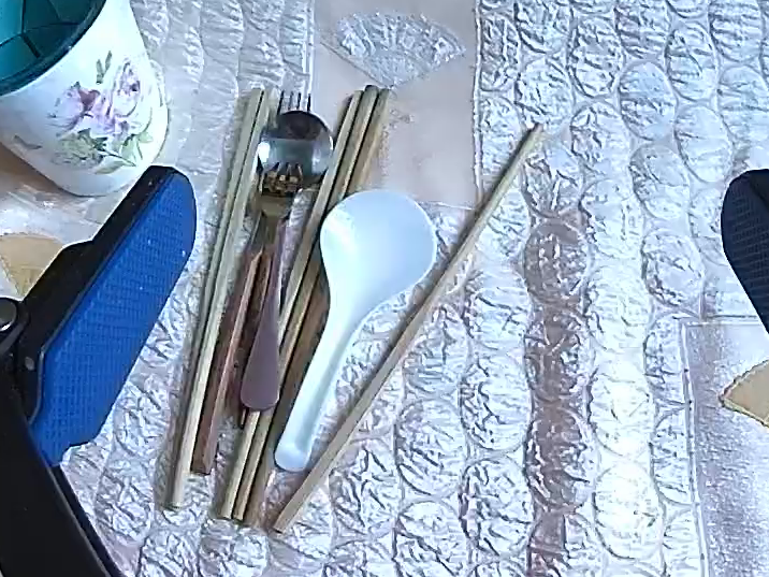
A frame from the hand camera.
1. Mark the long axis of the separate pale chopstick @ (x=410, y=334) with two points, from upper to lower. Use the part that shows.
(x=537, y=125) and (x=272, y=530)
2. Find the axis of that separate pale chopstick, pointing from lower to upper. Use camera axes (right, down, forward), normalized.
(0.54, -0.81, 0.24)
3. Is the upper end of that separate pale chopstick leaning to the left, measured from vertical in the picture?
No.
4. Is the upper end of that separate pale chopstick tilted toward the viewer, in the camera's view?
No.
